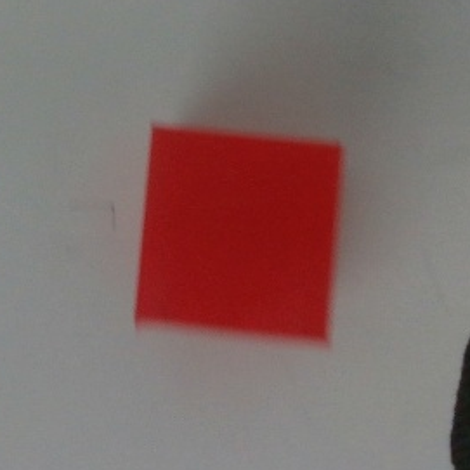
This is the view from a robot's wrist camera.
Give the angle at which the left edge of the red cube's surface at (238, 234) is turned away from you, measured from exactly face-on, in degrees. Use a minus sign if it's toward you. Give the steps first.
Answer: Normal (right, down, forward): x=0.04, y=-0.02, z=-1.00
Result: -2
